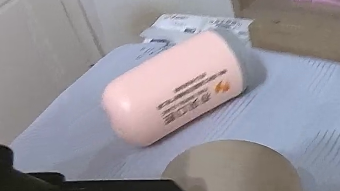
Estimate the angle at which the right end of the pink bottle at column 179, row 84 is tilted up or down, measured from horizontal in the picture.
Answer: 30 deg up
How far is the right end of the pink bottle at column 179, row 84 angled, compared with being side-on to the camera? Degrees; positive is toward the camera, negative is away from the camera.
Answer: -11
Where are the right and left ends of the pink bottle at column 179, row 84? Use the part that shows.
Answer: column 250, row 46 and column 111, row 127
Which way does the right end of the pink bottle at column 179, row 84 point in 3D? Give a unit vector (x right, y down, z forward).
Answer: (0.85, -0.51, 0.14)
